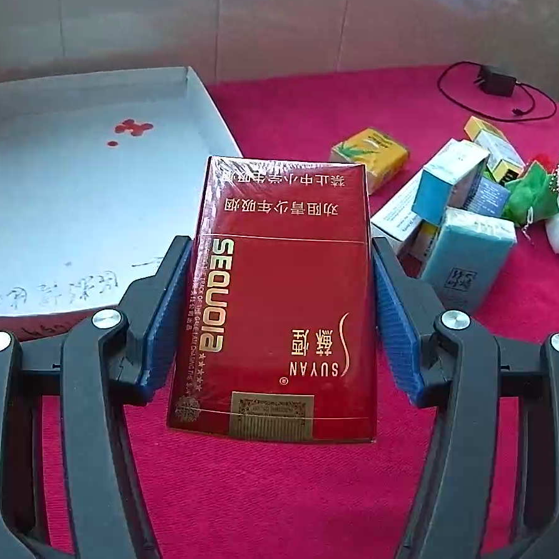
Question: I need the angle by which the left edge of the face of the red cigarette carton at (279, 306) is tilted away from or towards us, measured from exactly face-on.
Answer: 2 degrees towards us

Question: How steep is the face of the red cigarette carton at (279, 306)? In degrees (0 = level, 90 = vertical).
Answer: 20 degrees

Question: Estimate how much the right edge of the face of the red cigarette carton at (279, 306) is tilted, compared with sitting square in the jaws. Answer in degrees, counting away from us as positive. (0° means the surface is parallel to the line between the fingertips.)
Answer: 1

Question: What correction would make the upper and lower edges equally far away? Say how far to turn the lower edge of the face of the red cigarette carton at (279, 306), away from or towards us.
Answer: Turn it 14 degrees away from us

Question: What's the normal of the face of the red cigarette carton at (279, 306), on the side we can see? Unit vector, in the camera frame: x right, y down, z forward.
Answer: x=0.03, y=-0.31, z=-0.95

